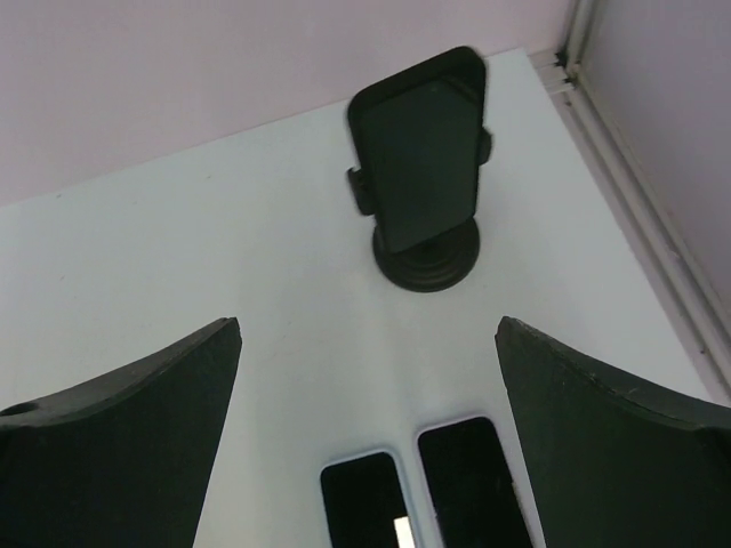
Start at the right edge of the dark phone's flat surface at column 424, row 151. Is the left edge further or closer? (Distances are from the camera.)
closer

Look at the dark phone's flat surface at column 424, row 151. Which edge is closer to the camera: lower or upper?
upper

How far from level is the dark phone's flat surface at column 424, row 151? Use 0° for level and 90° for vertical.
88°

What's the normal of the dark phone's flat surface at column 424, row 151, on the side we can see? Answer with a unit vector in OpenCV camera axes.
x=0.38, y=0.80, z=-0.46

